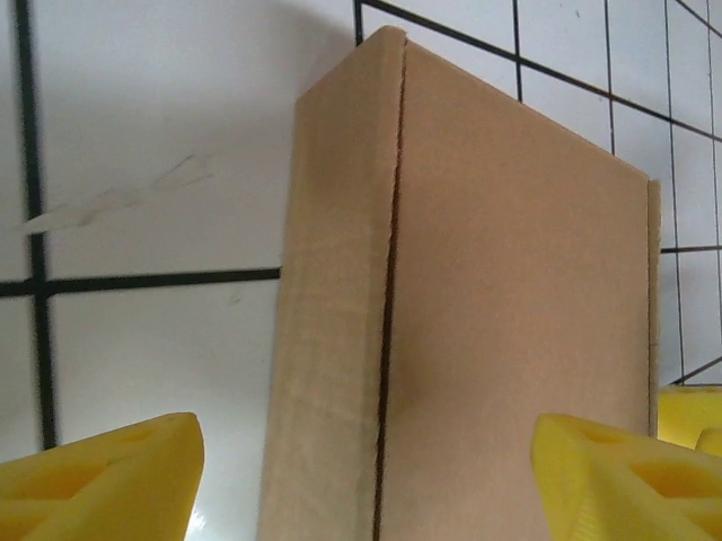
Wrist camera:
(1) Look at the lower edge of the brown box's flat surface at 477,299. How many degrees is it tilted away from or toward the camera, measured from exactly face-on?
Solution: 0 degrees
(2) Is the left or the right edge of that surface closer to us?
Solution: left
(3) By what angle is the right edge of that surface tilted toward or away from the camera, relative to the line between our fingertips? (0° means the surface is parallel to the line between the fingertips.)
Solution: 37 degrees away
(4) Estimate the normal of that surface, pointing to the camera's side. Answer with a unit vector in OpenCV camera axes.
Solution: [0.60, -0.05, -0.80]
